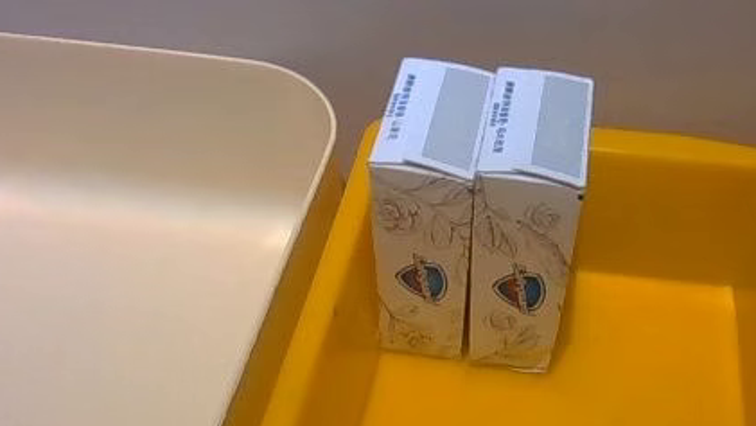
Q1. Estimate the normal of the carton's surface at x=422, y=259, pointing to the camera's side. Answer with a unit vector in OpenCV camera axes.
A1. [-0.26, 0.64, -0.72]

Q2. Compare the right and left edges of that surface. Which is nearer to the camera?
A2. right

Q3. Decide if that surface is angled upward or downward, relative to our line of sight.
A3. down

